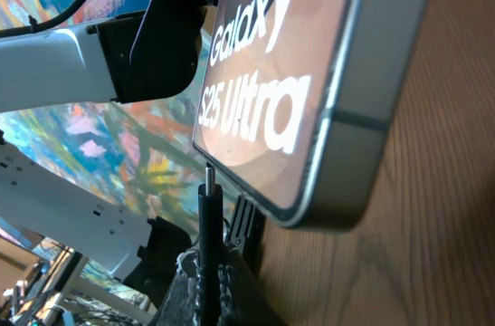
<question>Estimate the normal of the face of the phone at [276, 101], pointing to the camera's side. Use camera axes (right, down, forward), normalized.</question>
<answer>(-0.91, -0.17, -0.38)</answer>
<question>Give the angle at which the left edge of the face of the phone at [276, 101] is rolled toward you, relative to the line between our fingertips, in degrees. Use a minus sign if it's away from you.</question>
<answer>-73</answer>
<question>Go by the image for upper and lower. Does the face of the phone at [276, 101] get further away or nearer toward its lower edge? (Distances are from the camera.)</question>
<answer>nearer</answer>
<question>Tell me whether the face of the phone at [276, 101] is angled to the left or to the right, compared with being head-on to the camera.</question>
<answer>left</answer>
